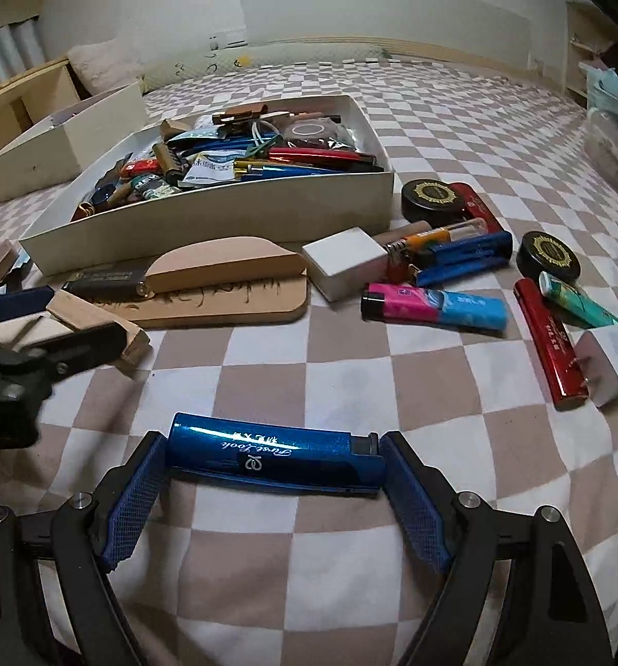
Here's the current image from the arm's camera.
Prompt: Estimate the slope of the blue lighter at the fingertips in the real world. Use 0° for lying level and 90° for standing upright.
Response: 6 degrees

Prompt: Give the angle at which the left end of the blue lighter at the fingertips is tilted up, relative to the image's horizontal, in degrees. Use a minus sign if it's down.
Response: 8

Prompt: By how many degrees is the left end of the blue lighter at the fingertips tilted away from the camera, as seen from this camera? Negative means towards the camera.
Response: 5

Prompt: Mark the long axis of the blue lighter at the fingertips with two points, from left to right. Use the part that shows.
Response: 167,440 and 385,469

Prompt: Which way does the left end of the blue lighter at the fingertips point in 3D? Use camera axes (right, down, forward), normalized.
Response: x=-0.99, y=-0.10, z=0.02

